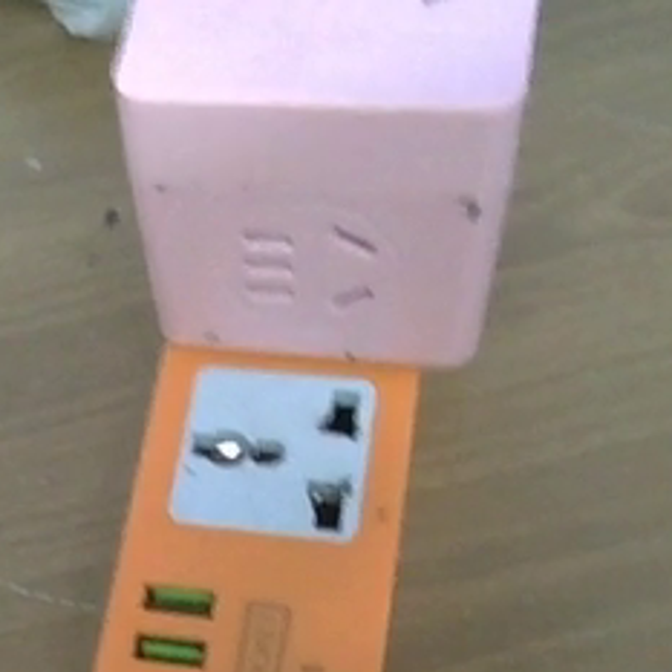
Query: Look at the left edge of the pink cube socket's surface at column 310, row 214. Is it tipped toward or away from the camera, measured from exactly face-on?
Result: Away
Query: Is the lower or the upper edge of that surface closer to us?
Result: The upper edge
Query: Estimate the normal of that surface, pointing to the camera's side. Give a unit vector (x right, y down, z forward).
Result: (-0.10, 0.76, -0.64)
